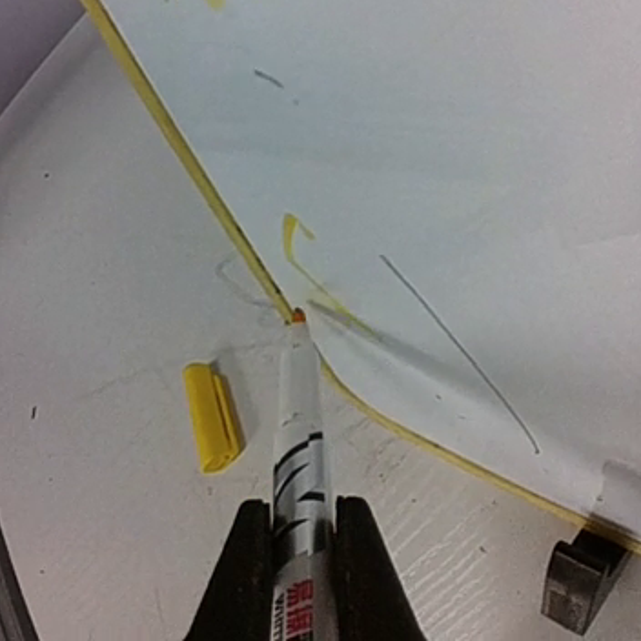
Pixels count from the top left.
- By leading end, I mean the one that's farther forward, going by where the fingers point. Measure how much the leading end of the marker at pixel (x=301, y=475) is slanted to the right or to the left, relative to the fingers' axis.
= 1 degree to the left.
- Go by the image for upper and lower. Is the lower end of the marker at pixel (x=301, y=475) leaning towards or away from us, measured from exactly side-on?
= Towards us.
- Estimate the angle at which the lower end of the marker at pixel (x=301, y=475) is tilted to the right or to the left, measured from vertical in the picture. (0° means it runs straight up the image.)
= 1 degree to the right.
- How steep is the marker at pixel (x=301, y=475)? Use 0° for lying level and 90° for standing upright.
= 24 degrees.
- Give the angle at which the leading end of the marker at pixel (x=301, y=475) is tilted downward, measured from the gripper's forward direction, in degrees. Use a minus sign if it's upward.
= 1
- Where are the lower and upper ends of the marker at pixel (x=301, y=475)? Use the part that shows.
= (x=303, y=640) and (x=299, y=310)
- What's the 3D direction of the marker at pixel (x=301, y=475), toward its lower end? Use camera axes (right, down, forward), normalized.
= x=0.03, y=0.59, z=-0.81
